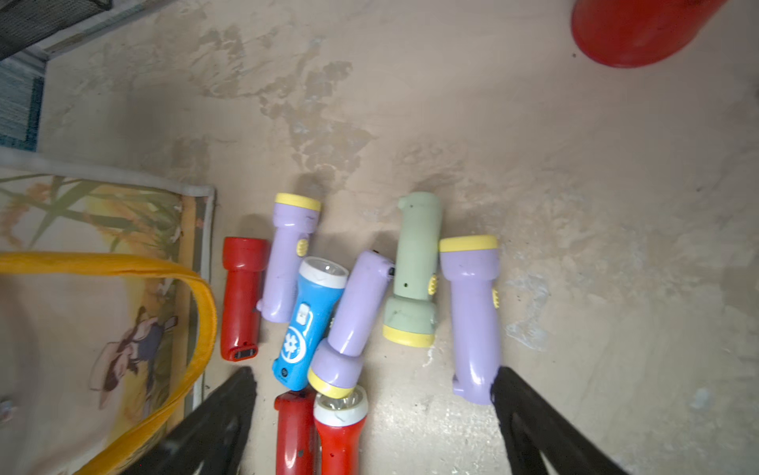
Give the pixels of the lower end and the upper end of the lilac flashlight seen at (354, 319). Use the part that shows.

(327, 396) and (379, 253)

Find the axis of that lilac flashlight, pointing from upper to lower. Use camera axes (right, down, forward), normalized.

(-0.36, 0.93, -0.07)

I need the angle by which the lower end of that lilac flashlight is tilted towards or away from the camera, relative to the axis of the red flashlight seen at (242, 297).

4° towards

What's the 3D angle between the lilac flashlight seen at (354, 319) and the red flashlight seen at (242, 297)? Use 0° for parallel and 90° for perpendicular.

17°

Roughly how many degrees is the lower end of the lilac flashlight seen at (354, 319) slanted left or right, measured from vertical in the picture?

20° left

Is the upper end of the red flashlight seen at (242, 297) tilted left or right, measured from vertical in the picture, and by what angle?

4° right

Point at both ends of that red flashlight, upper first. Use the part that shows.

(246, 238) and (237, 361)

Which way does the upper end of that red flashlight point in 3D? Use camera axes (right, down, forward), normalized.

(0.09, -1.00, -0.01)

